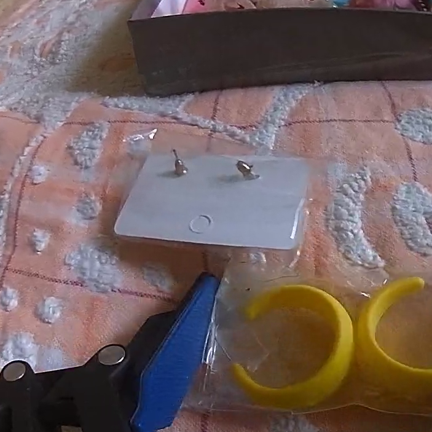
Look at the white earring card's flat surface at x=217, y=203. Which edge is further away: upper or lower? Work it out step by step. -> Normal (right, down, forward): x=-0.23, y=-0.68, z=-0.70
Result: The upper edge.
